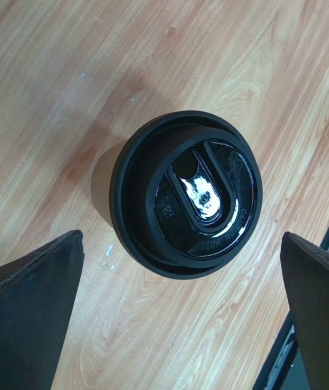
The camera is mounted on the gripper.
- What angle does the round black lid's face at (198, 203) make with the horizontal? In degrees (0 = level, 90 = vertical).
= 0°
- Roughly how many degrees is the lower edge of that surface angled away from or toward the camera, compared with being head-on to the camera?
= away by 7°
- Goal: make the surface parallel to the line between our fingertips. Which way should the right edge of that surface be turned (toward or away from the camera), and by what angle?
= turn it toward the camera by 29°
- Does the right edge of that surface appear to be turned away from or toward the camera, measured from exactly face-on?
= away
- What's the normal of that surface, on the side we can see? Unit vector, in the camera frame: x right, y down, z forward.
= x=0.44, y=0.09, z=-0.90
